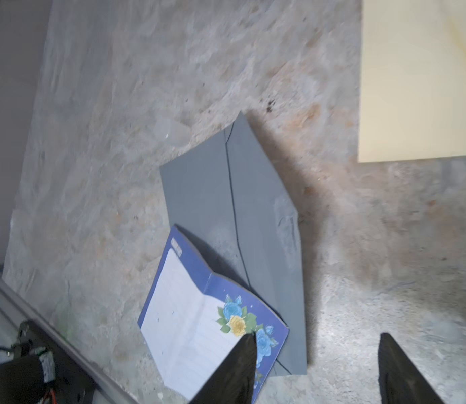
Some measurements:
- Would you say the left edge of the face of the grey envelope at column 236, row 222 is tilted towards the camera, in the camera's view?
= no
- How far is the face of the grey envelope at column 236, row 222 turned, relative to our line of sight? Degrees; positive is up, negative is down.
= 3
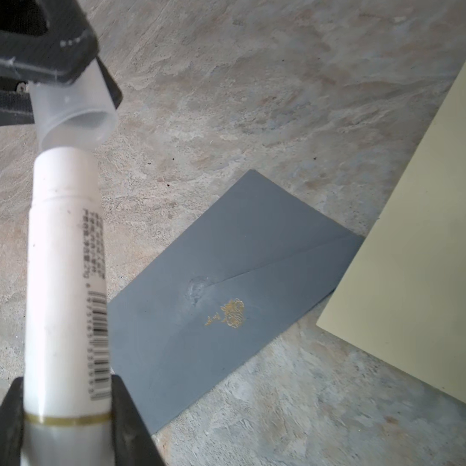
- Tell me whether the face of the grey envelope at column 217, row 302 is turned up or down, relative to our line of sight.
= up
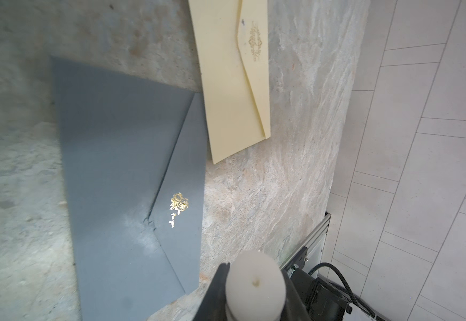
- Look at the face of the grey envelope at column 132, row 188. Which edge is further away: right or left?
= the right edge
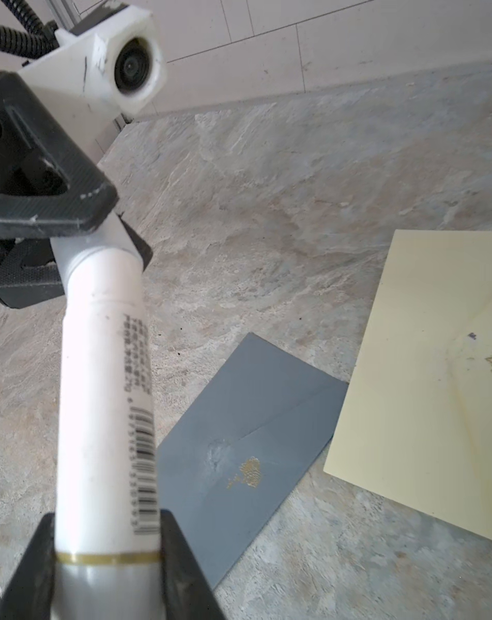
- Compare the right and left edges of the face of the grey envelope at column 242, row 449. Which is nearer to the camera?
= the right edge
